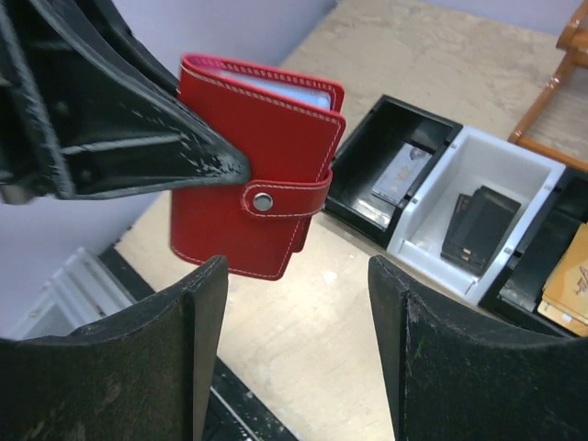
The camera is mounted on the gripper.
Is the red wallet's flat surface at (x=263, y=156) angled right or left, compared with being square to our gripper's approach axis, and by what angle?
0 degrees
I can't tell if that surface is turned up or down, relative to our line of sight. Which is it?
down
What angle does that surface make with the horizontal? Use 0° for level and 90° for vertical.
59 degrees
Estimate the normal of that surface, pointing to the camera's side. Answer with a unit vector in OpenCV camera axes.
[-0.01, 0.54, -0.84]
